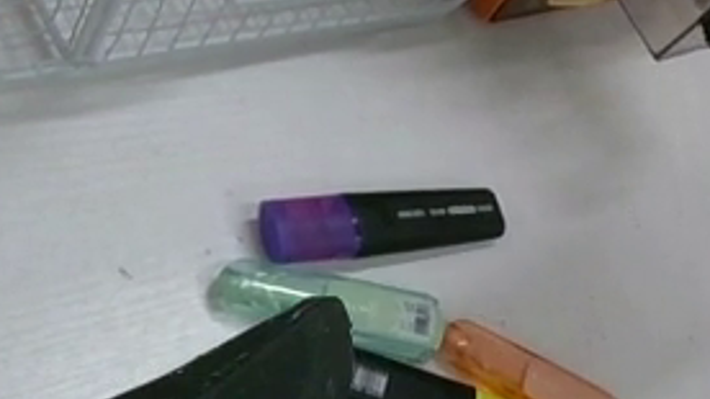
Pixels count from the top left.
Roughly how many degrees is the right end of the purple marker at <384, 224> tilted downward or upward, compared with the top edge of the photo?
5 degrees upward
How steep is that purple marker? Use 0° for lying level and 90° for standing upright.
2 degrees
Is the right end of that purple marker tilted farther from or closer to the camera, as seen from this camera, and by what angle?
31 degrees farther from the camera
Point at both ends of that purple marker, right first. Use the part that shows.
<502, 214> and <259, 235>
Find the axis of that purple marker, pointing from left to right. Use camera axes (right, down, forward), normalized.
x=0.87, y=-0.06, z=0.49
